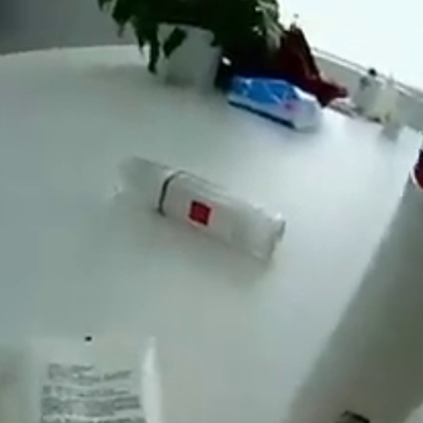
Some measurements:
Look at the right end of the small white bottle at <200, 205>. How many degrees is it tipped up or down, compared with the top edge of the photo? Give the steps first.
Ends: right <278, 244>; left <119, 171>
Result: 25° down.
